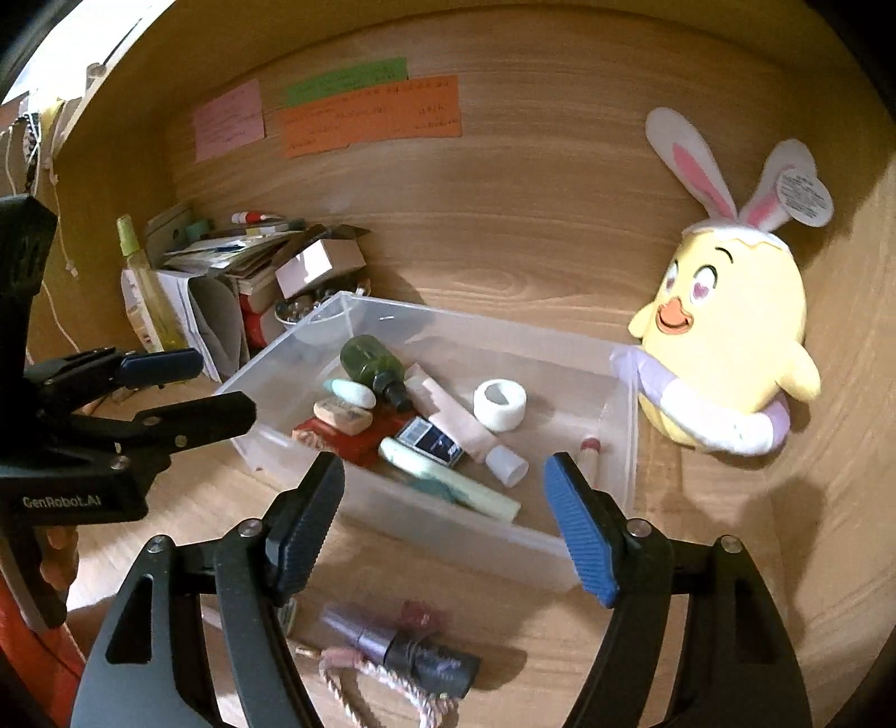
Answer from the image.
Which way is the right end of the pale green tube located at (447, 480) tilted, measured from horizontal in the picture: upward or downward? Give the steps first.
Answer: Ends: right (516, 515); left (380, 443)
Result: downward
